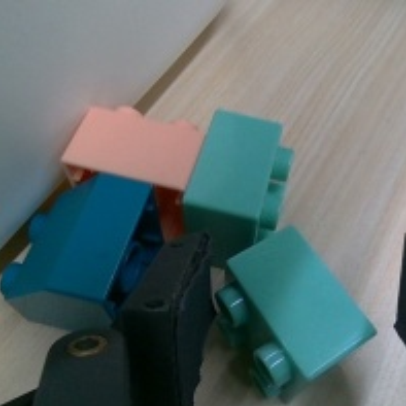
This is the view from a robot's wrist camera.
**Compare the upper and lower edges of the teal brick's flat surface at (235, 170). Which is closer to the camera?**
lower

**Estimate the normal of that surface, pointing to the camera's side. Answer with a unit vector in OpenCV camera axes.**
x=0.01, y=-0.56, z=-0.83

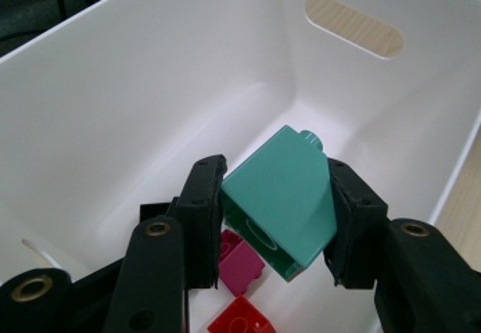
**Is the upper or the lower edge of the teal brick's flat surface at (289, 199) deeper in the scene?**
upper

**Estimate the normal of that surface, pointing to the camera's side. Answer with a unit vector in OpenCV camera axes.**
x=-0.01, y=-0.46, z=-0.89

